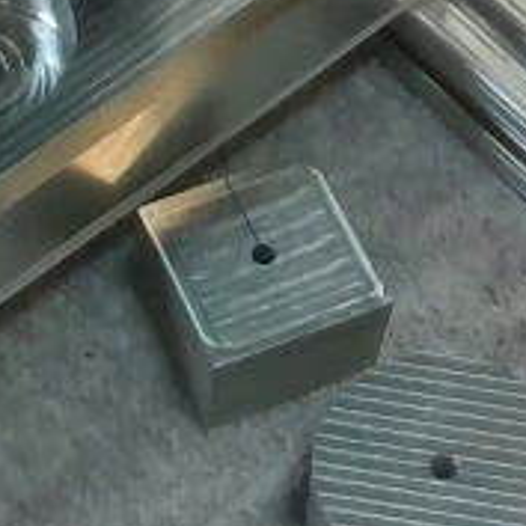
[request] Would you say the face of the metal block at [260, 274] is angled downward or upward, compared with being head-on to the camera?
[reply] Up.
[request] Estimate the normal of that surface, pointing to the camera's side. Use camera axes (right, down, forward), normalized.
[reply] (0.03, -0.50, -0.87)
